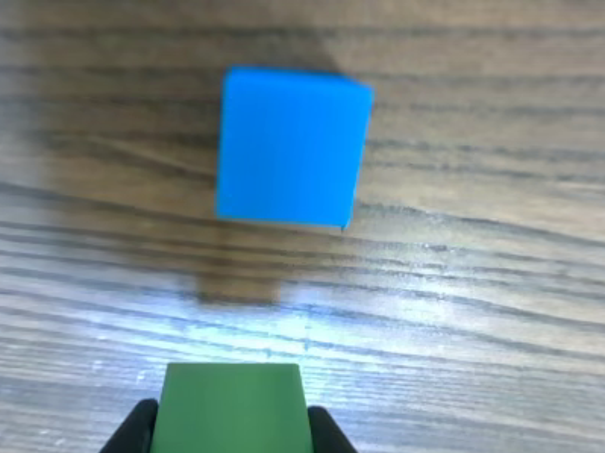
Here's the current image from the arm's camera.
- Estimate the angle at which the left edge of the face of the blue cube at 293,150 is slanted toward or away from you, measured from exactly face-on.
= 3° toward
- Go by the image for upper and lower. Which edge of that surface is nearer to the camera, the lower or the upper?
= upper
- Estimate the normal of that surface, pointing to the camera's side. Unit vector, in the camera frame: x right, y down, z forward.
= [0.07, 0.30, -0.95]
